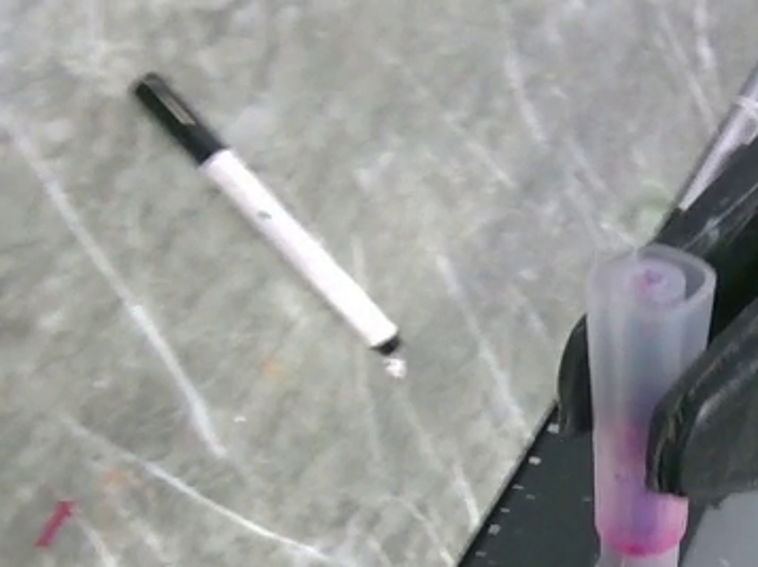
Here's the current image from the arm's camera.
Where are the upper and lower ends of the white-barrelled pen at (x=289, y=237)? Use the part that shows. (x=140, y=79) and (x=411, y=367)
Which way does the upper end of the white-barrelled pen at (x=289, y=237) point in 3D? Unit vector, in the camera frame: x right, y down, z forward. [-0.65, -0.74, -0.16]
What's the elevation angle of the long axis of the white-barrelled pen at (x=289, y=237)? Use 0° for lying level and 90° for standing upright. 1 degree
